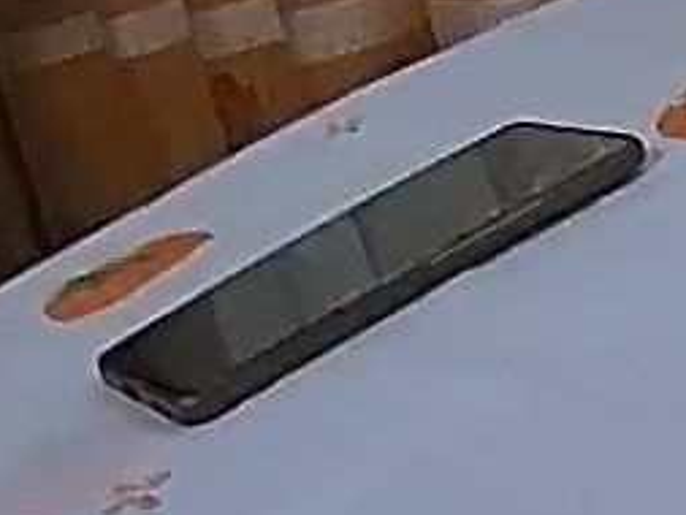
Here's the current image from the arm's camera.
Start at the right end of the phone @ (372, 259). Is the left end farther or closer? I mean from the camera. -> Closer.
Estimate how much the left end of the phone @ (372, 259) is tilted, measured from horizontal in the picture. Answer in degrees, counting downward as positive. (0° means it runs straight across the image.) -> 29
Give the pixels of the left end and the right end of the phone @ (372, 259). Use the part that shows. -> (118, 408) and (633, 121)
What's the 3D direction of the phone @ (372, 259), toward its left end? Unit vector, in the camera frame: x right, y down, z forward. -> (-0.83, 0.44, -0.34)
